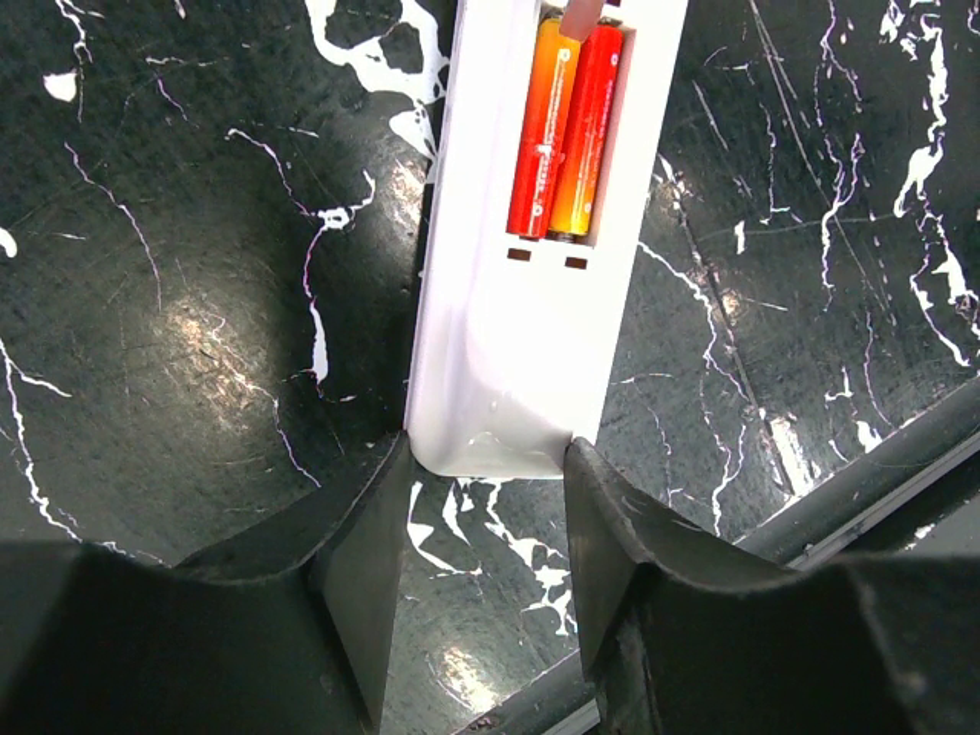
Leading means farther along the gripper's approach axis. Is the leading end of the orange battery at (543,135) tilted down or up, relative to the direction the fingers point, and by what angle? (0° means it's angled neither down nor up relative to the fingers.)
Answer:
Up by 55 deg
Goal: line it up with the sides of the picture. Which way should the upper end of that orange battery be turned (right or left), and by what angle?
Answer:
Turn it left by 9 deg
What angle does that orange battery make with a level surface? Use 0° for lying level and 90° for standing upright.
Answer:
2 deg
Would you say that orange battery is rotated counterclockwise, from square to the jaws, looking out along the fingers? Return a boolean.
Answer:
False
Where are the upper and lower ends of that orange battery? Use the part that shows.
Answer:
(562,19) and (526,237)
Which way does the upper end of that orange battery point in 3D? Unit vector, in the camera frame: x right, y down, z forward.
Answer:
[0.15, -0.96, -0.24]
